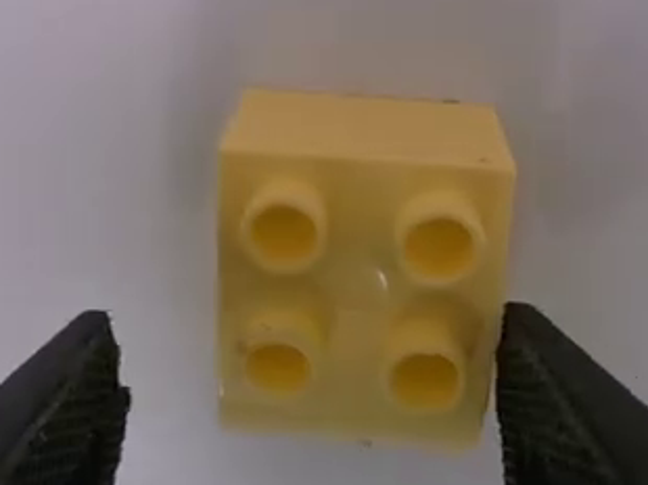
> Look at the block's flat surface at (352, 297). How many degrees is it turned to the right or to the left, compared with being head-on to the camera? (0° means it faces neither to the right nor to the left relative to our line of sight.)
0 deg.
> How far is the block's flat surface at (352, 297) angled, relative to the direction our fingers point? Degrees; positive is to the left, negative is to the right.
2
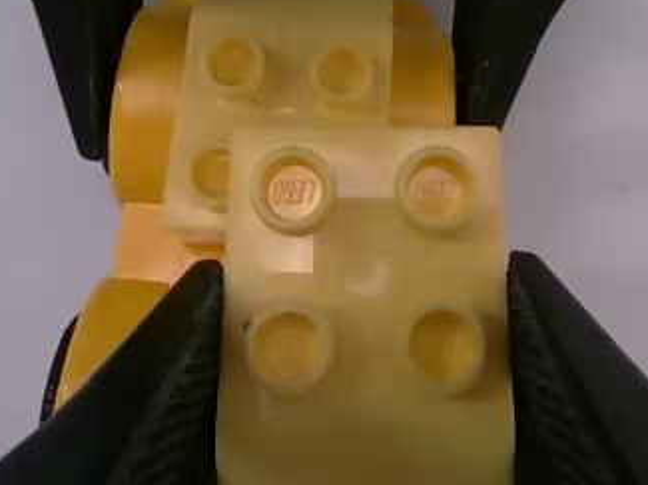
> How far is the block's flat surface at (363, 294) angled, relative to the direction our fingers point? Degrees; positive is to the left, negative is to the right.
-3
